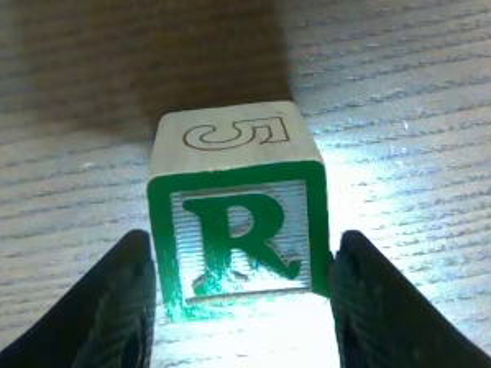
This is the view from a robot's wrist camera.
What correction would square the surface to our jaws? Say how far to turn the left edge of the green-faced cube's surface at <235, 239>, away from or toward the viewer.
turn it away from the viewer by 3°
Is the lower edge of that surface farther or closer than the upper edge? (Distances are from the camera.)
farther
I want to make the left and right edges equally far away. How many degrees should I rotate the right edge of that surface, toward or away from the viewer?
turn it toward the viewer by 3°
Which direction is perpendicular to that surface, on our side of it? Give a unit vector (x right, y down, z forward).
[0.06, 0.38, -0.92]
